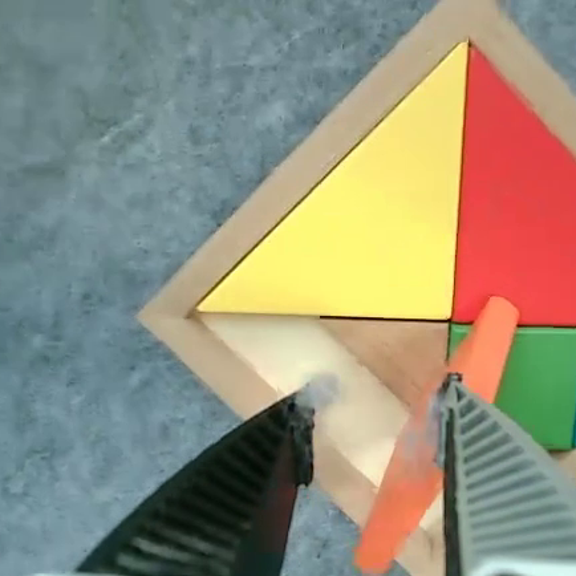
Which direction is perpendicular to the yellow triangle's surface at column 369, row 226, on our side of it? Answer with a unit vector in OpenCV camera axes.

x=-0.16, y=0.21, z=-0.96

